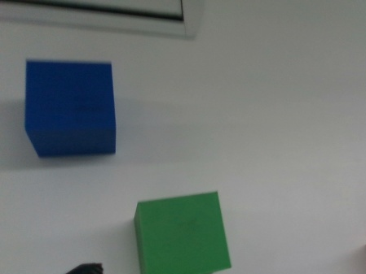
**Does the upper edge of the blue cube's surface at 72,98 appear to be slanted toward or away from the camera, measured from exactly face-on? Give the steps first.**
Normal (right, down, forward): (0.12, -0.35, -0.93)
Result: away

